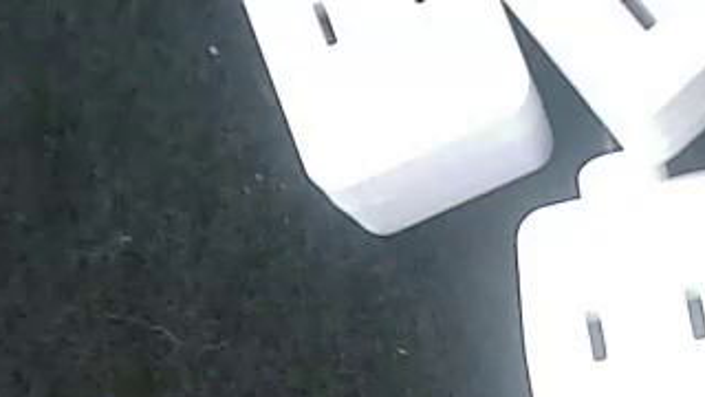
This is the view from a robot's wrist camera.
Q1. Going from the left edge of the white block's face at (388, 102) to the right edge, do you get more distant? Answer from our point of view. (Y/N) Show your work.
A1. Normal (right, down, forward): (-0.39, -0.32, -0.86)
Result: N

